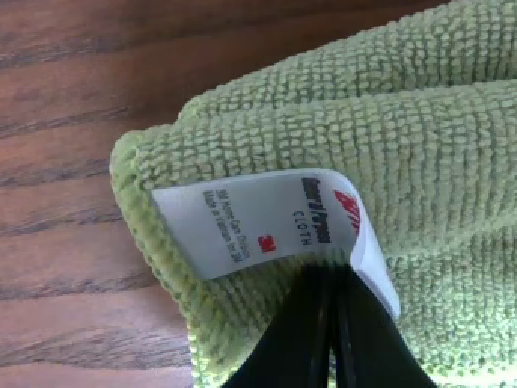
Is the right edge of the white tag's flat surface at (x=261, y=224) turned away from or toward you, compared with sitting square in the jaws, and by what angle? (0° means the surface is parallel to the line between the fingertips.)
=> 3° away from me
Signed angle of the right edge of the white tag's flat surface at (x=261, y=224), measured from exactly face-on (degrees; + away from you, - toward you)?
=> -4
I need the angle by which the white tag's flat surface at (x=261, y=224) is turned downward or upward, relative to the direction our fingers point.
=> 6° downward
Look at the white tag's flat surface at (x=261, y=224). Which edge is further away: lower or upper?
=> The lower edge
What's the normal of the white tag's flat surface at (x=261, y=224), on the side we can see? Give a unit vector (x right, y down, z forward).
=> x=-0.06, y=0.65, z=-0.76
